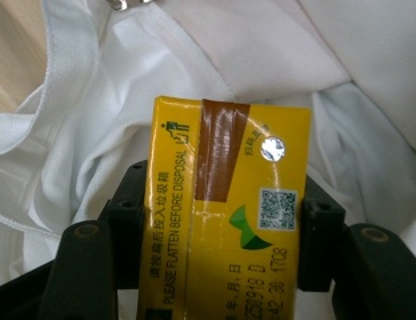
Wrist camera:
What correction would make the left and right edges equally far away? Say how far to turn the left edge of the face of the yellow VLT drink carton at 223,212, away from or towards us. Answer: Turn it away from us by 7 degrees
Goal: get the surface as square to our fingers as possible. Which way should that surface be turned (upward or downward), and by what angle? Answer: Turn it down by 20 degrees
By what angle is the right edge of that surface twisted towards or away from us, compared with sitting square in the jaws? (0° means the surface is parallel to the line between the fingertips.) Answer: Towards by 1 degree
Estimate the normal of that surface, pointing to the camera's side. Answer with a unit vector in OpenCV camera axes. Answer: (0.07, -0.03, -1.00)
